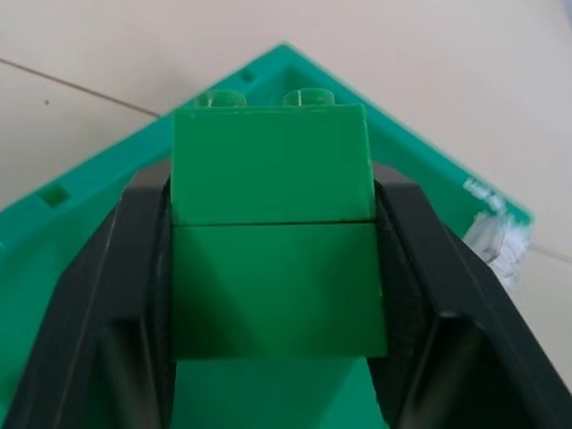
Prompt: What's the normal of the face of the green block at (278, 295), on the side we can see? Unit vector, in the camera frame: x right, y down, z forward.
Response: x=0.08, y=-0.07, z=-0.99

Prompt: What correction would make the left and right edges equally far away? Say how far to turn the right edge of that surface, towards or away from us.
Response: turn it towards us by 4 degrees

